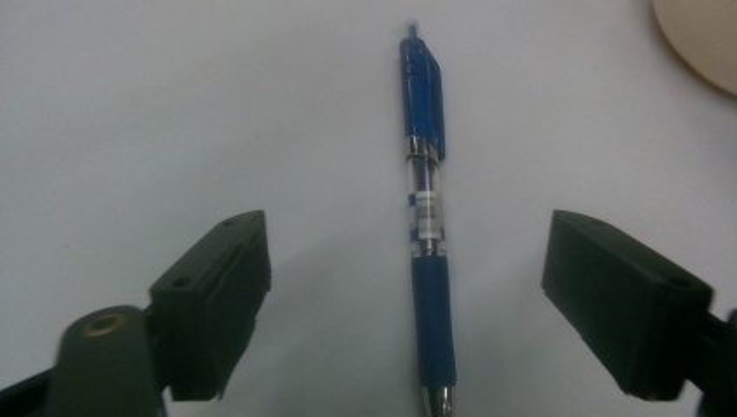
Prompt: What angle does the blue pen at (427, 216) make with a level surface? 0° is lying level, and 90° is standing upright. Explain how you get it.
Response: Ends: upper (417, 22); lower (436, 416)
Axis, lower to upper (right, down, forward): (0.00, -0.95, 0.32)
Up: (0.04, -0.29, -0.95)
Result: 1°

